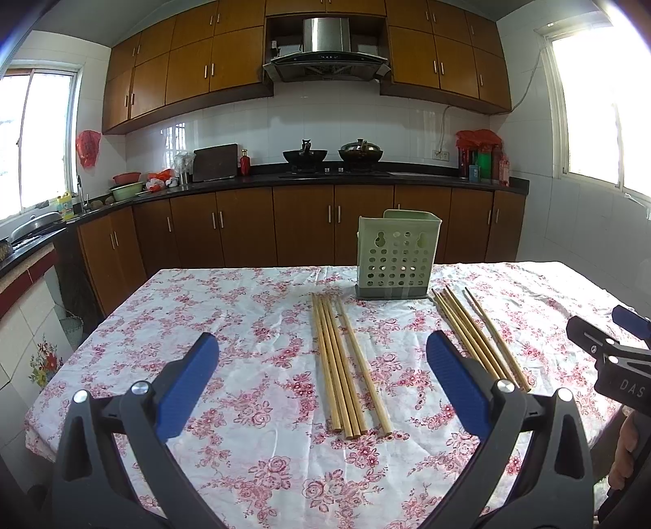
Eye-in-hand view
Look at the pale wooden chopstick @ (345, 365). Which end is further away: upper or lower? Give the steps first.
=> Ends: lower (365, 433); upper (326, 296)
Axis, upper to lower (right, down, forward): (0.14, 0.39, -0.91)
Result: The upper end
